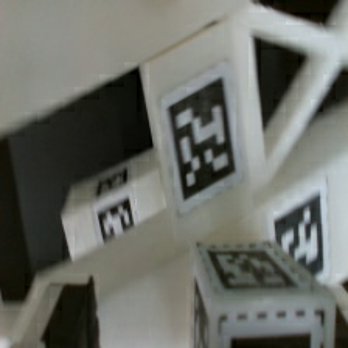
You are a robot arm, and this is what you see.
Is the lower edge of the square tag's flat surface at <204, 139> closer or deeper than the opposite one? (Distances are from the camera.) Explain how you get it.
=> Normal (right, down, forward): (0.05, 0.33, -0.94)
Result: Deeper
